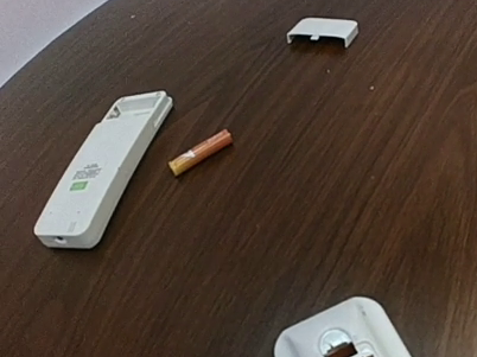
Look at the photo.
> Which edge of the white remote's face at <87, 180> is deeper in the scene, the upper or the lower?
upper
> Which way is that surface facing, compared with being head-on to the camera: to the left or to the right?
left
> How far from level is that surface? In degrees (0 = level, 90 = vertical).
2 degrees
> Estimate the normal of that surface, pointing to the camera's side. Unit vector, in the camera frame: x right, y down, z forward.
[-0.26, -0.68, -0.68]
